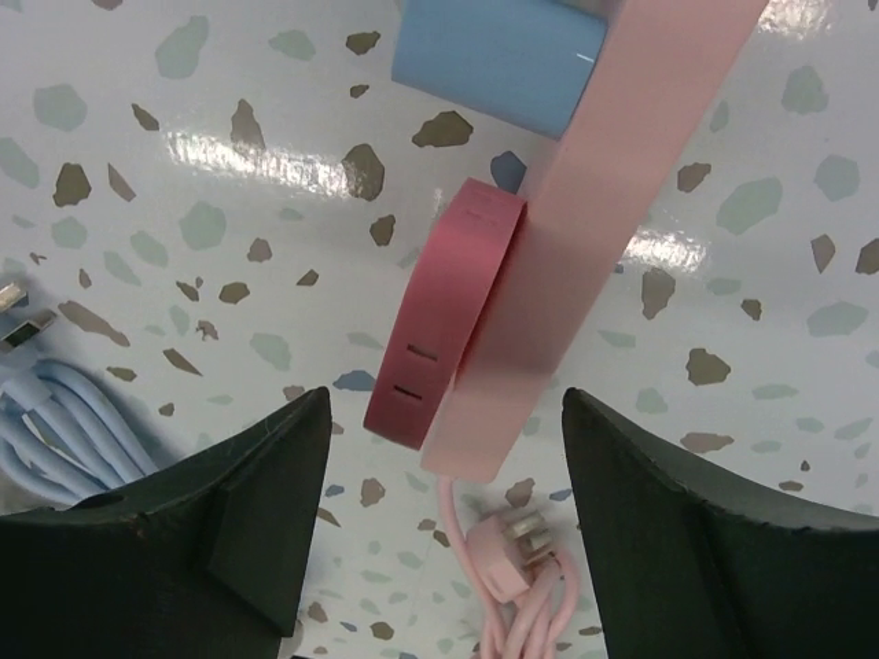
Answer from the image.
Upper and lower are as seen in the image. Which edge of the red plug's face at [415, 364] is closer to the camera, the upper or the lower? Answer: Upper.
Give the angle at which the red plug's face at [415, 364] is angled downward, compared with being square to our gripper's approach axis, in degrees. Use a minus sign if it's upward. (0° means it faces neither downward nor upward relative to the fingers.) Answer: -20
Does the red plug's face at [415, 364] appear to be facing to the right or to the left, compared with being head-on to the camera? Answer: Left.
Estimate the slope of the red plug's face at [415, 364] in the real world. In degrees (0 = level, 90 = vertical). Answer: 1 degree.
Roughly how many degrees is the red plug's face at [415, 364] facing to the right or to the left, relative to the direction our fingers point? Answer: 6 degrees left.
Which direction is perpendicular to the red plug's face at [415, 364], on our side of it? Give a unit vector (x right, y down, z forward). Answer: [-0.12, 0.49, -0.86]
